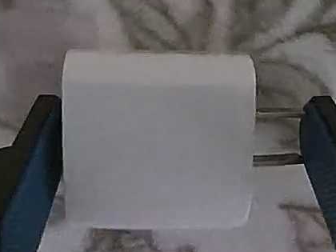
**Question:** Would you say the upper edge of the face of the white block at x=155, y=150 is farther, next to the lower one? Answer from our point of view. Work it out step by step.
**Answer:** Normal (right, down, forward): (-0.02, 0.23, -0.97)
Result: no

